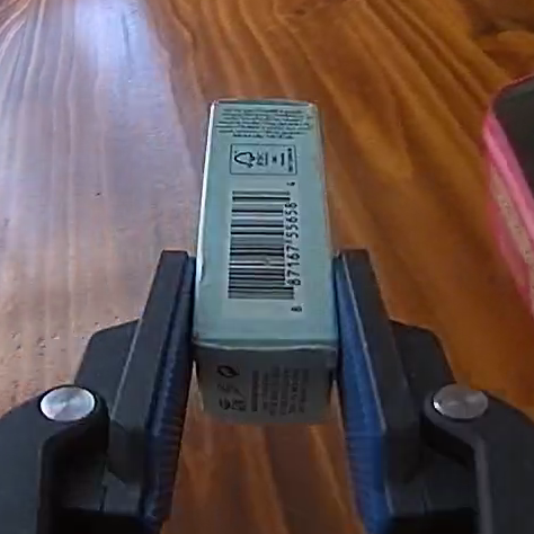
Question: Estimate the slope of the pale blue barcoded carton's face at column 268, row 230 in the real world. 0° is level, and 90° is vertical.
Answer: 14 degrees.

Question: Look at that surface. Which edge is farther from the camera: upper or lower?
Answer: Upper.

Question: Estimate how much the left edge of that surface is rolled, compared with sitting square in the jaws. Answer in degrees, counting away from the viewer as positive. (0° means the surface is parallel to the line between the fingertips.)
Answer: 3

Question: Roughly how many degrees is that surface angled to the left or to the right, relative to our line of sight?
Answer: 3 degrees left.

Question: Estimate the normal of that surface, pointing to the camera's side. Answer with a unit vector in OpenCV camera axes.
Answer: x=-0.04, y=-0.61, z=-0.79

